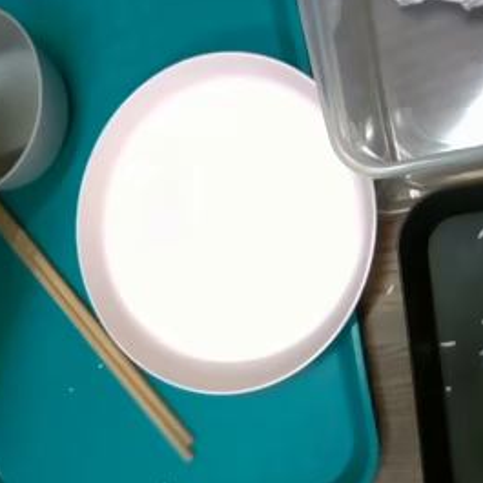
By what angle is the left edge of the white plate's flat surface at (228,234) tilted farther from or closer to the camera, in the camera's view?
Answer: Farther by 23 degrees.
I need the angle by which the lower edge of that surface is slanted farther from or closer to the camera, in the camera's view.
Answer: Closer by 3 degrees.
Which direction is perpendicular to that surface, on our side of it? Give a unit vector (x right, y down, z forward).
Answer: (-0.36, -0.04, -0.93)
